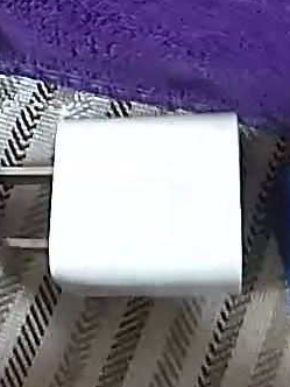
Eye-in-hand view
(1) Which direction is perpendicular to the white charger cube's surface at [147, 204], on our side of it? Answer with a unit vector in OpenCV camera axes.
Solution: (-0.10, -0.13, -0.99)
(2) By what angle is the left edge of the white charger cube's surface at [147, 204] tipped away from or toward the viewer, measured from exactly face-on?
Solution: Away from the viewer by 6°
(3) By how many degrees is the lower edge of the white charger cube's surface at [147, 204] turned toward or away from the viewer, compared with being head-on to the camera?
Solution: Toward the viewer by 7°
